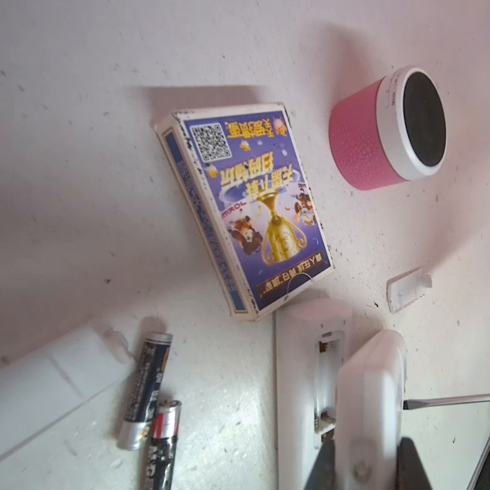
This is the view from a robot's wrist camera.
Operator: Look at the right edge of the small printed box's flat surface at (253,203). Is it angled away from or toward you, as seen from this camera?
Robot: away from me
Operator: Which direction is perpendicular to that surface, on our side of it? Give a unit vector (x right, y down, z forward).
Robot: x=0.49, y=-0.08, z=-0.87
